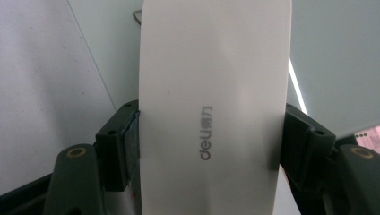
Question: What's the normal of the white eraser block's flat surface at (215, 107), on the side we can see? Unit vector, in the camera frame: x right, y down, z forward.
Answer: x=-0.07, y=0.07, z=-1.00

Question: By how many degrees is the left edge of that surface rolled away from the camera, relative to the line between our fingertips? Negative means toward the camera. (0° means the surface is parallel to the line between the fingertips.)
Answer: 4

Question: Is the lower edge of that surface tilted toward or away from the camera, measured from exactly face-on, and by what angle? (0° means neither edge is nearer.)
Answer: Away by 4°

